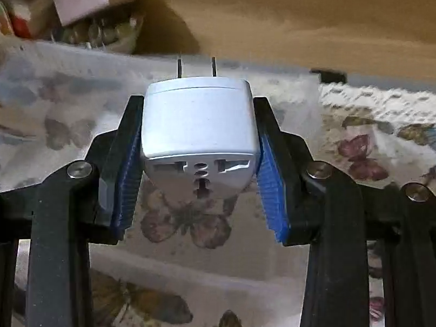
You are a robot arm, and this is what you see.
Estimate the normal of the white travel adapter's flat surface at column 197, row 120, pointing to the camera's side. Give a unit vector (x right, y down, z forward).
[-0.05, -0.46, -0.89]
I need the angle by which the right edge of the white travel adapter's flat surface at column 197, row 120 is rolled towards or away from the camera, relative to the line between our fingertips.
towards by 6°
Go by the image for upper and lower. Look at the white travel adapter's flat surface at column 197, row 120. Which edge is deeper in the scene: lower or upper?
upper
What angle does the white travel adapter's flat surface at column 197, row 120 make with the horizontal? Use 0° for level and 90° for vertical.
8°
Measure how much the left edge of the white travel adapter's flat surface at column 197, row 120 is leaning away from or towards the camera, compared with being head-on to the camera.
away by 7°
